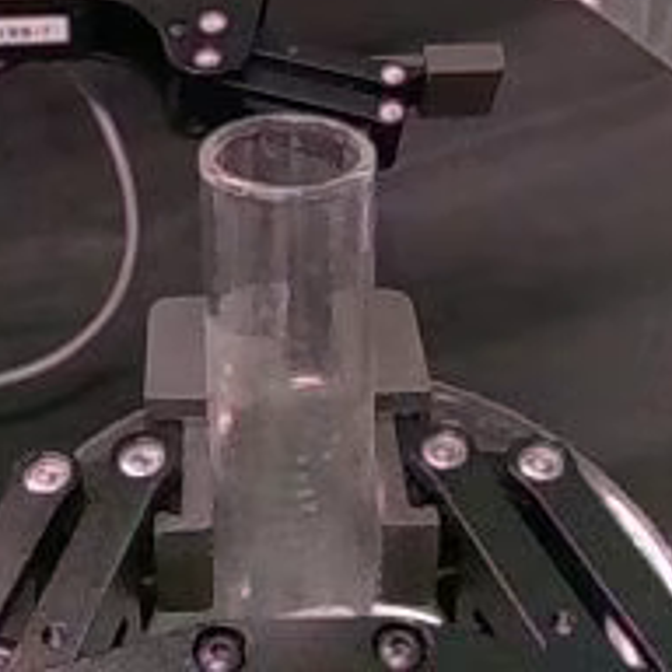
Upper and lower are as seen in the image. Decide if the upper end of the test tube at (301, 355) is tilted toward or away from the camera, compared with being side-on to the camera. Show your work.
Ends: upper (312, 118); lower (288, 619)
Axis, lower to upper (right, down, forward): (0.06, -0.95, -0.31)
Result: toward the camera
